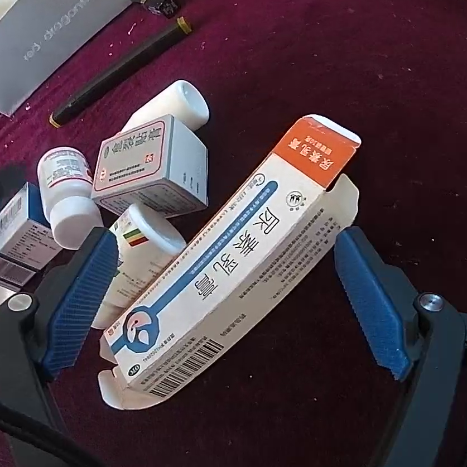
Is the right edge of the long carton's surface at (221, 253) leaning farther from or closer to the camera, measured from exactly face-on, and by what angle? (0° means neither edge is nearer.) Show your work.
Normal (right, down, forward): [-0.43, -0.33, -0.84]
Result: Closer to the camera by 29 degrees
